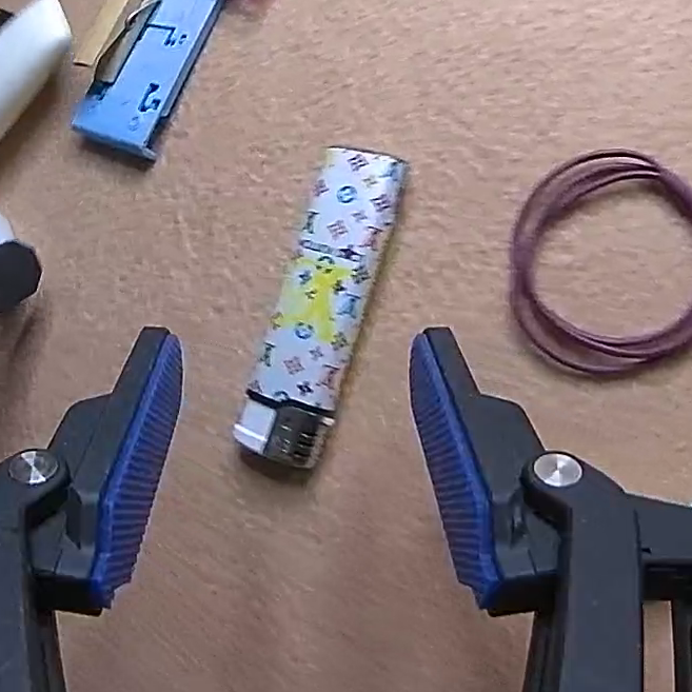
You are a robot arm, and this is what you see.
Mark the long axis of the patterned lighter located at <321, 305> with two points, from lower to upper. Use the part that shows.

<270, 460> and <369, 149>

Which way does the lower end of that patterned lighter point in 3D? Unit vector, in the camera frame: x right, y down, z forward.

[-0.30, 0.95, 0.05]

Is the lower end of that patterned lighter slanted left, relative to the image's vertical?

yes

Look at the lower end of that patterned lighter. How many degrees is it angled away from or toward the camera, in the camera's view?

0 degrees

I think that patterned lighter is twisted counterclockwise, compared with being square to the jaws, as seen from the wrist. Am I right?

no

